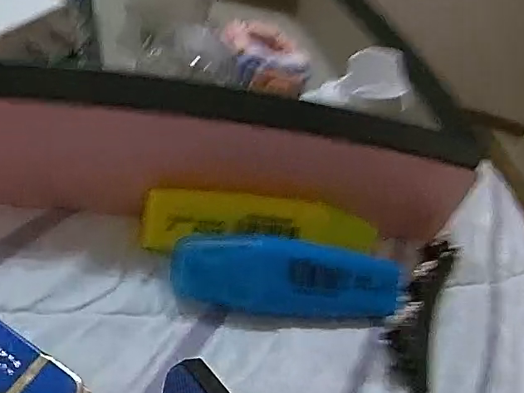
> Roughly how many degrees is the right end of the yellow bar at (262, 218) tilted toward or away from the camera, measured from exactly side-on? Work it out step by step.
Ends: right (381, 229); left (140, 207)
Axis, left to right (right, down, forward): (0.89, 0.08, 0.45)
Result: away by 28°
